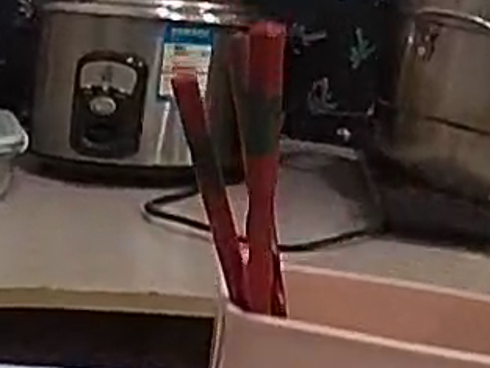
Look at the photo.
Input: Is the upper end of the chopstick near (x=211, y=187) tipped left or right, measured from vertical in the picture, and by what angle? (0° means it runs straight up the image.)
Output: left by 14 deg
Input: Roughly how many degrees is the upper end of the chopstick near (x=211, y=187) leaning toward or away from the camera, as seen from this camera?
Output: toward the camera by 27 deg
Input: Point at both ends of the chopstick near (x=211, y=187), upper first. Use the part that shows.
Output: (x=181, y=68) and (x=242, y=306)
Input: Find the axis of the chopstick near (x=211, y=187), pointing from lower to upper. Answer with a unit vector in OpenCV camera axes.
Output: x=-0.20, y=-0.87, z=-0.45
